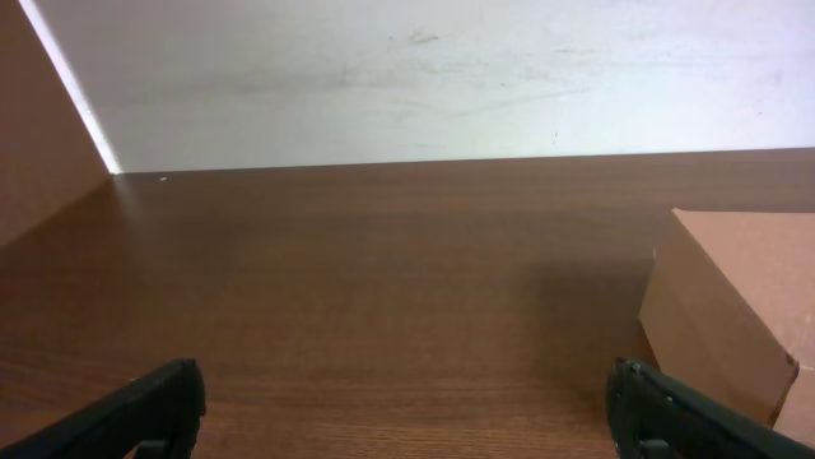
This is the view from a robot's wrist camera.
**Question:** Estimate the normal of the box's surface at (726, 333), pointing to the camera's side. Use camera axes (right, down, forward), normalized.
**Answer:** (-0.98, -0.02, 0.18)

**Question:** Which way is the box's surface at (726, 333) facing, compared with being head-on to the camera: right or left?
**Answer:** left

